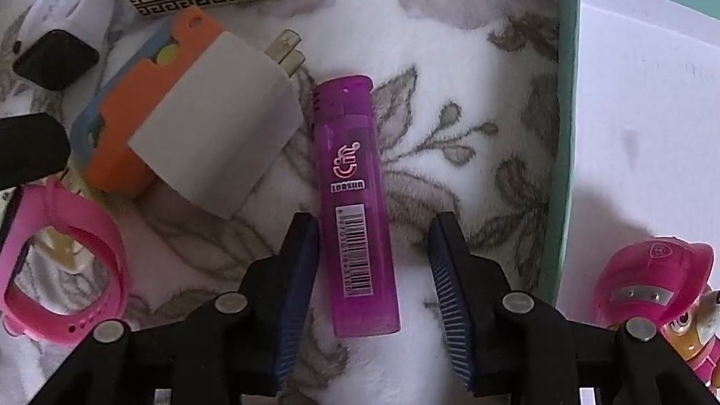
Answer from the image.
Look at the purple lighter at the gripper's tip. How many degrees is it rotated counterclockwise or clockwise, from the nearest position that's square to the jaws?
9 degrees counterclockwise

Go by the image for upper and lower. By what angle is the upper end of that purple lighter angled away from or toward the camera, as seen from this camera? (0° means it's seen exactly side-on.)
11 degrees away

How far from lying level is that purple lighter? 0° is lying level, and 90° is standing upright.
1 degree

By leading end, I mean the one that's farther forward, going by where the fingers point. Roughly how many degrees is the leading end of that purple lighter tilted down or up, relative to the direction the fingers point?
53 degrees up

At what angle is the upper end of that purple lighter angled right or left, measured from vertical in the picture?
7 degrees left

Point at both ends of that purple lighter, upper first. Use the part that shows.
<339, 77> and <369, 335>

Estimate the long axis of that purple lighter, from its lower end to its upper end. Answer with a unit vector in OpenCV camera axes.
x=-0.11, y=-0.98, z=0.17

